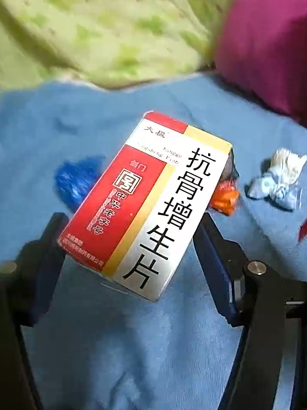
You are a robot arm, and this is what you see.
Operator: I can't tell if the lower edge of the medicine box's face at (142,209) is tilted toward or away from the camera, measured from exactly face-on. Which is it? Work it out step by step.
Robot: Normal (right, down, forward): [0.03, -0.34, -0.94]
Result: toward
